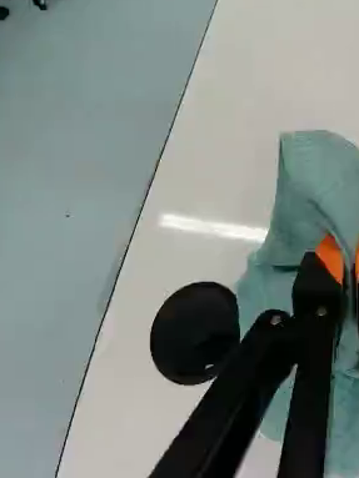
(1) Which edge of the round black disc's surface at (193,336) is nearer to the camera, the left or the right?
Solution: the right edge
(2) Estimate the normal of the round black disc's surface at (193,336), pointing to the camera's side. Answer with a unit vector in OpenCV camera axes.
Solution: [-0.46, -0.28, -0.84]
